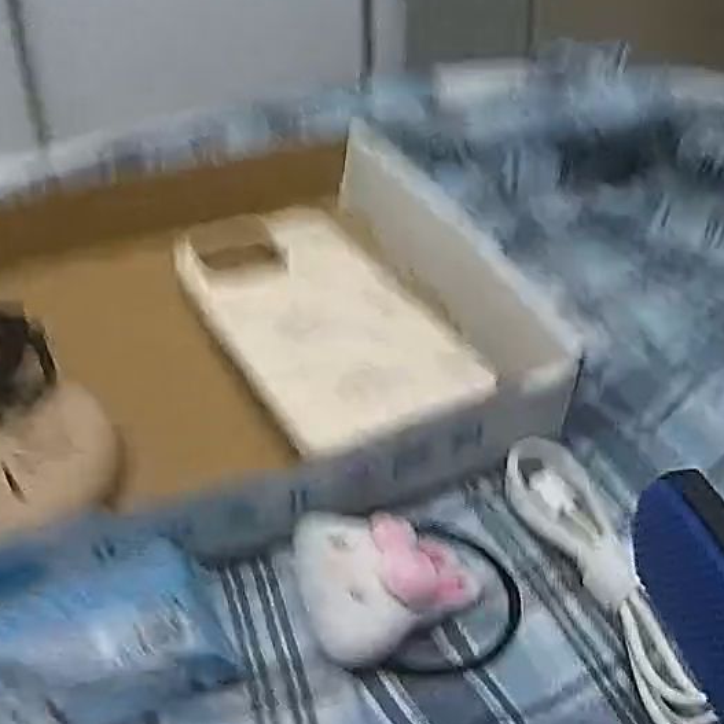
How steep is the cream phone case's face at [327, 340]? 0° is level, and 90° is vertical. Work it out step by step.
Normal (right, down, forward): x=0.00, y=-0.80, z=-0.60
Up: x=0.00, y=-0.76, z=-0.65
Result: 3 degrees
